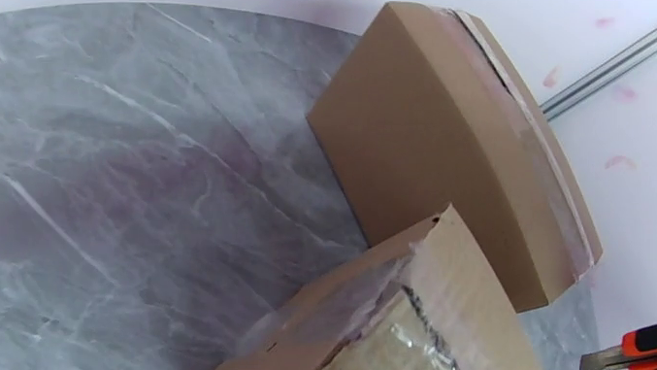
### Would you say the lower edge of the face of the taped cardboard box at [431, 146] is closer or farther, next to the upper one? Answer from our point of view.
farther

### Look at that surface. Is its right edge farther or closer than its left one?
closer

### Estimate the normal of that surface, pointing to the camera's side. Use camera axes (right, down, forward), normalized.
(-0.80, 0.25, -0.55)

